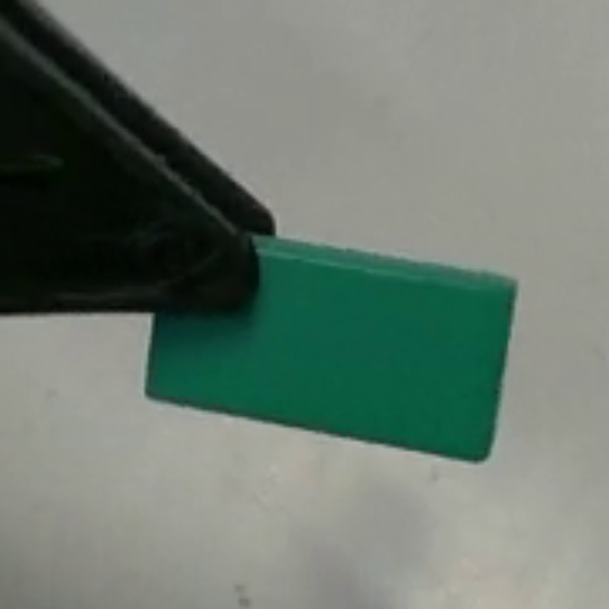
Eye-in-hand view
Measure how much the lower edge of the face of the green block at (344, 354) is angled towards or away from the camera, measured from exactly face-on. Away from the camera by 10 degrees
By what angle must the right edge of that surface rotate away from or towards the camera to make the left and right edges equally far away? Turn it away from the camera by 12 degrees
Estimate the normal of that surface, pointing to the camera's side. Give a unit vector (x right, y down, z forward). x=-0.23, y=0.13, z=-0.96
